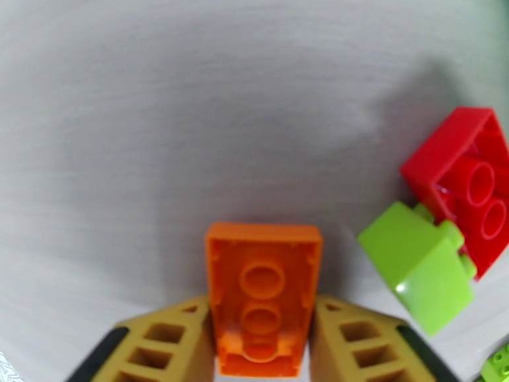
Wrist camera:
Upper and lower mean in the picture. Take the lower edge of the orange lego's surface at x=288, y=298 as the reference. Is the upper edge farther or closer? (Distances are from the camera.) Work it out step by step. Normal (right, down, forward): x=-0.01, y=0.19, z=-0.98
Result: closer
